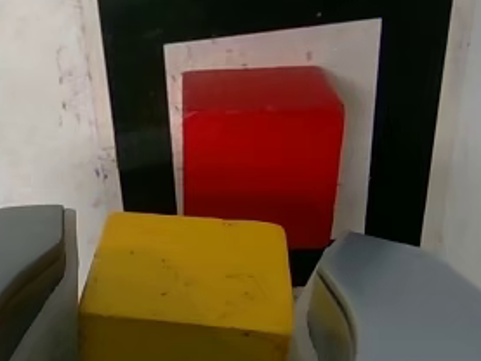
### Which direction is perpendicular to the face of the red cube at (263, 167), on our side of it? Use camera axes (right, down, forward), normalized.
x=0.07, y=0.36, z=-0.93

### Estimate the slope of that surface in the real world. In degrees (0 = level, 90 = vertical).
3°.

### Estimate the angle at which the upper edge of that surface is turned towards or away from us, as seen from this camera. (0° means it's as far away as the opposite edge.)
Towards by 20°.

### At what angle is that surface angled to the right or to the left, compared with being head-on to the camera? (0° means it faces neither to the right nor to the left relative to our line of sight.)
Right by 6°.

